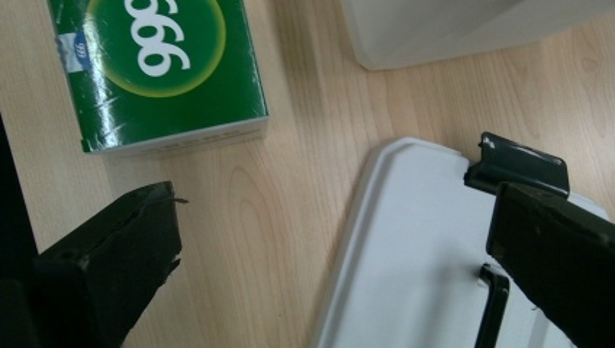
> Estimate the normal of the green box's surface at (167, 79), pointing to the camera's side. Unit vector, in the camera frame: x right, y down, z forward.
[0.14, 0.02, -0.99]
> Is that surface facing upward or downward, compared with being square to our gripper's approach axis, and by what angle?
up by 17°
